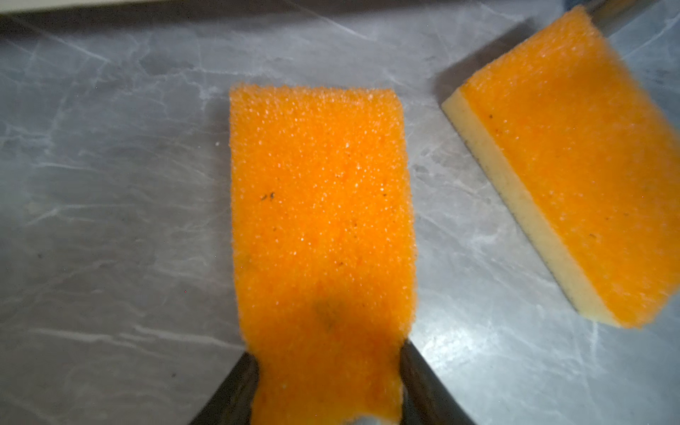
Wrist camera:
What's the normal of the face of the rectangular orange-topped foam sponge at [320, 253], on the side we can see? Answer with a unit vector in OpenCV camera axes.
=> [0.11, -0.12, -0.99]
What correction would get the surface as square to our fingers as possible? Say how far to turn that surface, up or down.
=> Turn it 34 deg down.
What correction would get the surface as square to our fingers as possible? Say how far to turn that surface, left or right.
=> Turn it 5 deg left.
